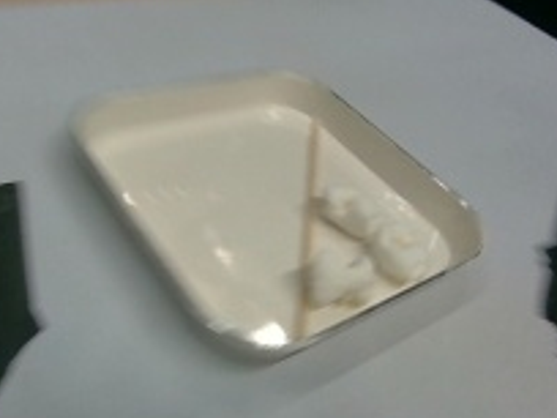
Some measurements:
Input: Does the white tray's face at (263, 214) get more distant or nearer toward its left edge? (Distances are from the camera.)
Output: Nearer
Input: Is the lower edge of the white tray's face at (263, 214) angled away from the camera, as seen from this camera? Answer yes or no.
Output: No
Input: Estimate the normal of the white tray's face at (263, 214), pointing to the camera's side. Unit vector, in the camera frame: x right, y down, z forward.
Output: x=0.26, y=-0.72, z=-0.64
